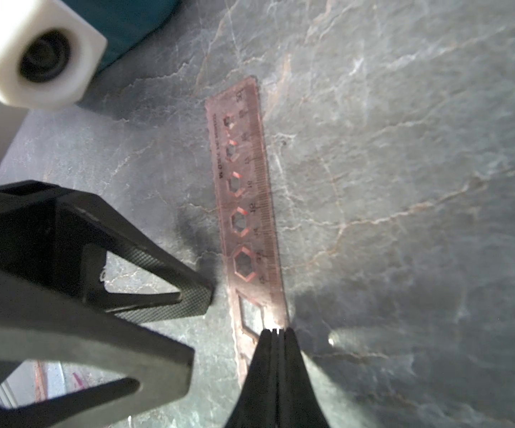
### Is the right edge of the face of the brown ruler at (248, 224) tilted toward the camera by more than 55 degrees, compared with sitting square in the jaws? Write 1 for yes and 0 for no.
0

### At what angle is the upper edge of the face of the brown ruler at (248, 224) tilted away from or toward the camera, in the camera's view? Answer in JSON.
{"direction": "toward", "degrees": 4}

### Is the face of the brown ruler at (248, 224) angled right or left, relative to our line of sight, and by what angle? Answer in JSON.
{"direction": "left", "degrees": 39}

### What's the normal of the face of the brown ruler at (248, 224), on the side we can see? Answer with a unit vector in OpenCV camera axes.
(-0.60, 0.02, -0.80)

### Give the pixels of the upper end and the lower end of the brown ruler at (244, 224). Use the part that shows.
(230, 77) and (259, 379)

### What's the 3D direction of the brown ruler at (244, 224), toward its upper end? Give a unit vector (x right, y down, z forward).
(-0.11, -0.99, 0.05)

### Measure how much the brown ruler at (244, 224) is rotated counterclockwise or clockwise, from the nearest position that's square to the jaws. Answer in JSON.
{"direction": "counterclockwise", "degrees": 8}

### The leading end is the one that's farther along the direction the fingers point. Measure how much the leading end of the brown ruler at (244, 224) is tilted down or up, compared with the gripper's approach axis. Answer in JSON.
{"direction": "up", "degrees": 60}

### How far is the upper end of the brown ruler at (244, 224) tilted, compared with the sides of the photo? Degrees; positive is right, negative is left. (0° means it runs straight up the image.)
-6

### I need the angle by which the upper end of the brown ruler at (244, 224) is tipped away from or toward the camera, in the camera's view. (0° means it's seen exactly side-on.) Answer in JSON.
{"direction": "away", "degrees": 1}

